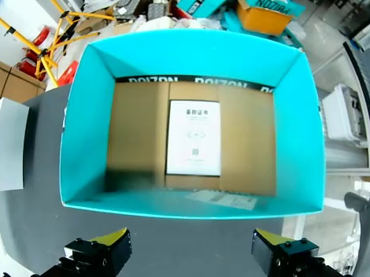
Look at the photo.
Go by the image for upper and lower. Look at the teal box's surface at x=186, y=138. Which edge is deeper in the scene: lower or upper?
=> the upper edge
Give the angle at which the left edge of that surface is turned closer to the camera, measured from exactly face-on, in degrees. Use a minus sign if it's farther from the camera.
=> -2
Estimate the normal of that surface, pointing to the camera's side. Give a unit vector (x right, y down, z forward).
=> x=-0.05, y=-0.20, z=-0.98
